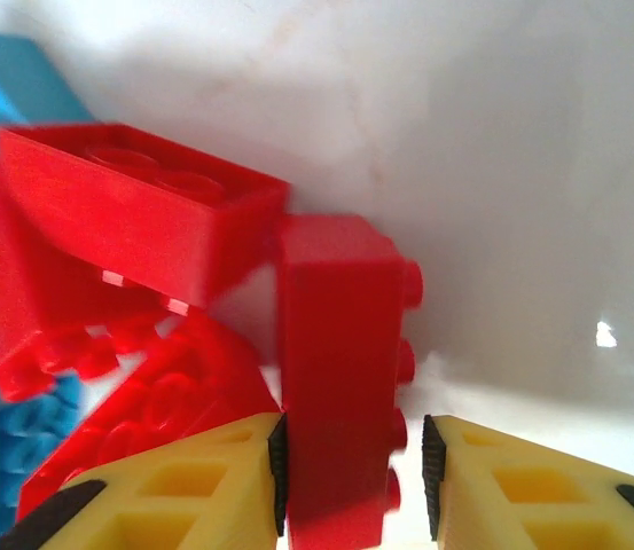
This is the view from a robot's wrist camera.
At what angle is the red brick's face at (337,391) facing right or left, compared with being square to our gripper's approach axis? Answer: 10 deg right
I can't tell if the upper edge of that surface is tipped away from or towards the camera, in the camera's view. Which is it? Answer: towards
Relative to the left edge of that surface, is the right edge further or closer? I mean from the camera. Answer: further
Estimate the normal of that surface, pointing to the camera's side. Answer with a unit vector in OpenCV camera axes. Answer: x=0.08, y=0.34, z=-0.94
